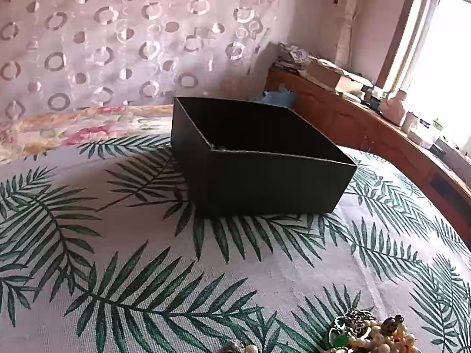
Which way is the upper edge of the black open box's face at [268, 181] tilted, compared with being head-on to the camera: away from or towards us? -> towards
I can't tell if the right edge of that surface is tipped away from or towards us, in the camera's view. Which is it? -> away
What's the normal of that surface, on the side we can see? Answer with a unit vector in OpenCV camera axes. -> x=0.33, y=0.57, z=-0.76
